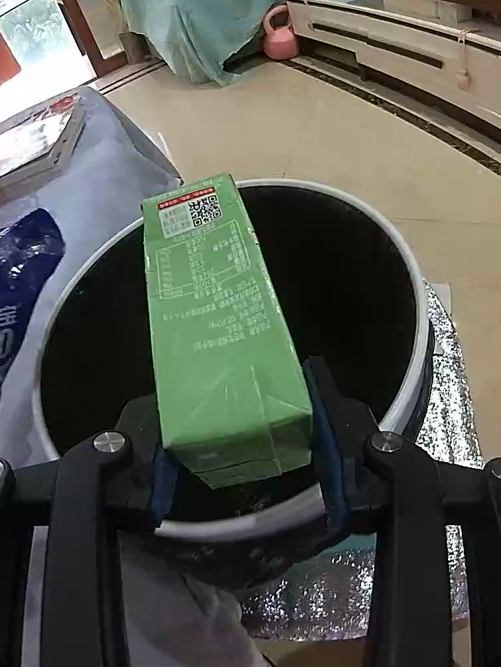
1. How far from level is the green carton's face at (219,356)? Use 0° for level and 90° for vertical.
7°.
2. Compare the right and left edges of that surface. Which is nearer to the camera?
Right.
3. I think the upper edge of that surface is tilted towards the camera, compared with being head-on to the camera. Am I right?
Nope.
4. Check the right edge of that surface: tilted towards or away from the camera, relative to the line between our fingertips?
Towards.
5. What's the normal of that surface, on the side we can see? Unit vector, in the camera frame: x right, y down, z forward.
[-0.15, -0.49, -0.86]
